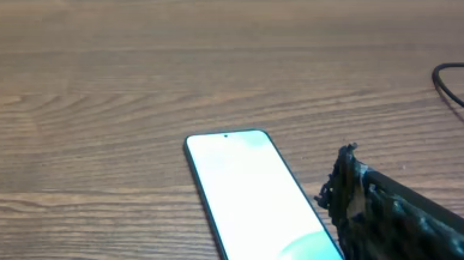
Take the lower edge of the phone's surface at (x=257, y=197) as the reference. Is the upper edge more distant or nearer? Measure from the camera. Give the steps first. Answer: Normal (right, down, forward): [0.15, -0.74, -0.66]
Result: More distant
